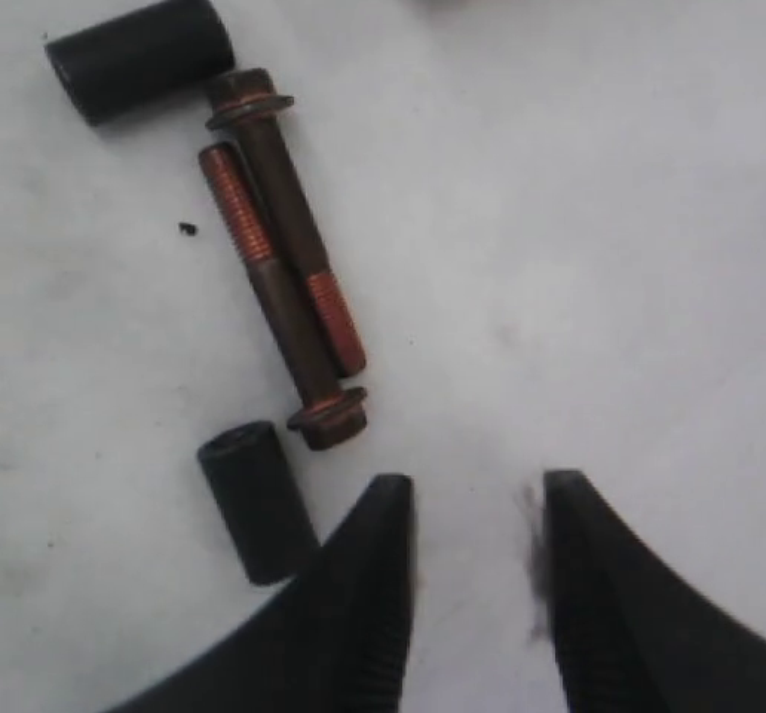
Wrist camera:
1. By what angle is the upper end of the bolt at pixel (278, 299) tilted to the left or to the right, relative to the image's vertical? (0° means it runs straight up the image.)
24 deg left.
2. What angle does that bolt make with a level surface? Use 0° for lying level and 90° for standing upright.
4 deg.
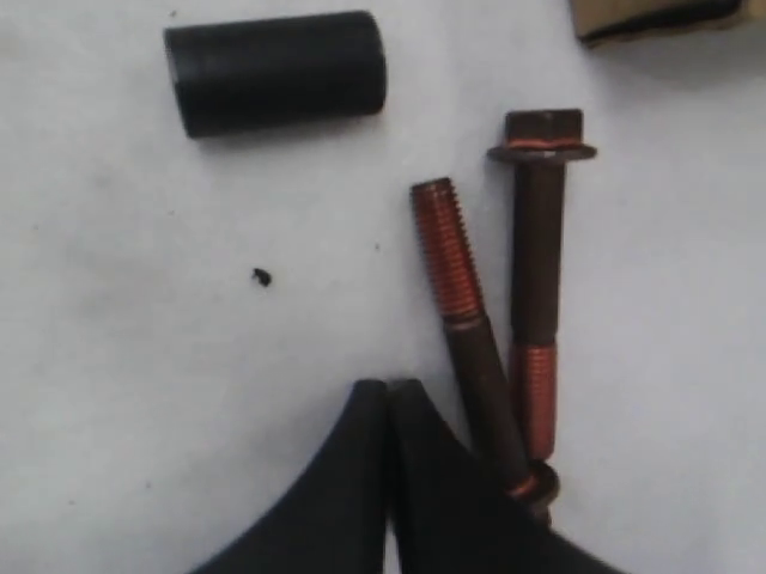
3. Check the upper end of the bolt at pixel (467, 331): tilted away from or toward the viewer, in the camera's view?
Toward.
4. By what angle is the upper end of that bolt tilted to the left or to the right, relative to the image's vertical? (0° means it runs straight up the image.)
15 deg left.
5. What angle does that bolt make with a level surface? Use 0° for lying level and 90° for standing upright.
0 deg.
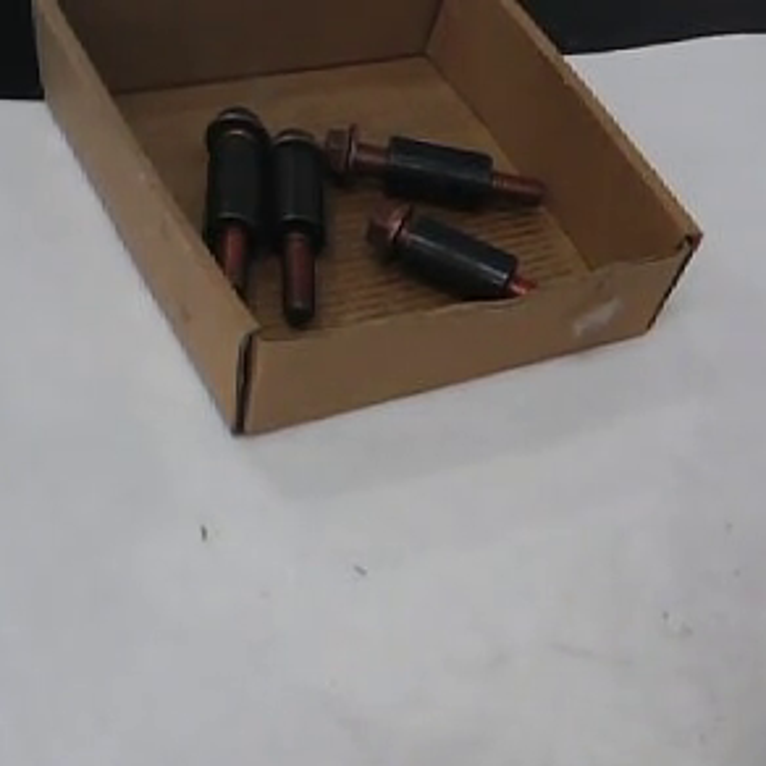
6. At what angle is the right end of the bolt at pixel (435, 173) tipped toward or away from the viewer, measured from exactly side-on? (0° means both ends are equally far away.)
7 deg away.
